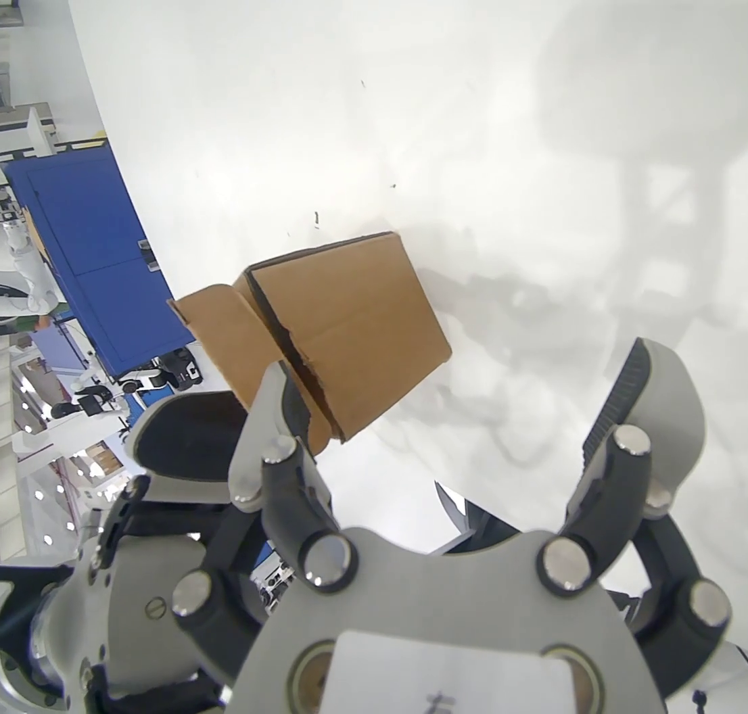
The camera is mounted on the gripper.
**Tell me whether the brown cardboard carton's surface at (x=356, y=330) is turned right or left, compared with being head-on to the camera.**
right

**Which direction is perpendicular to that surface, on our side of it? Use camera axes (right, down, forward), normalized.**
(0.53, -0.05, -0.85)

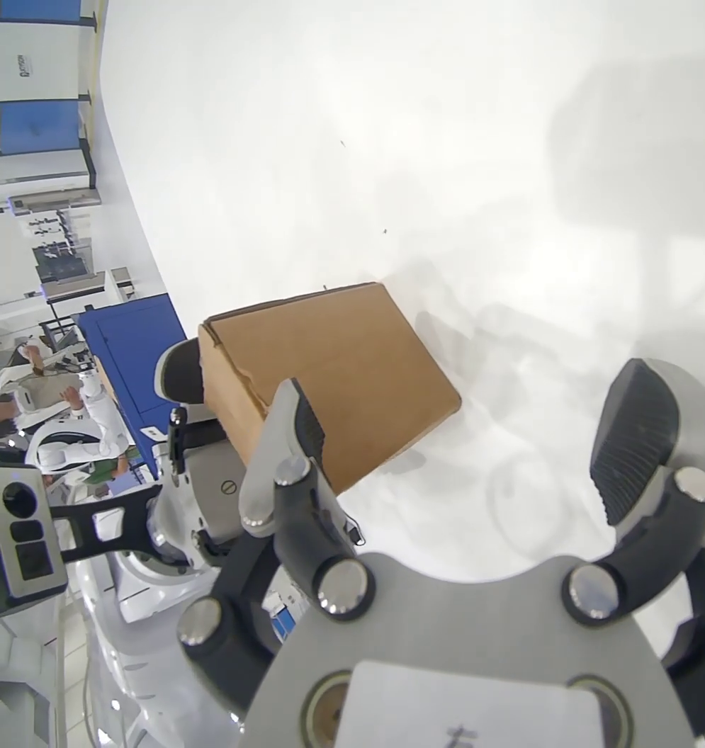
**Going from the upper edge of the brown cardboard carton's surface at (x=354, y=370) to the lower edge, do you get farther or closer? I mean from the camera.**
closer

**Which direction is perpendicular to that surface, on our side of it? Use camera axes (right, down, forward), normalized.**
(0.32, -0.39, -0.86)

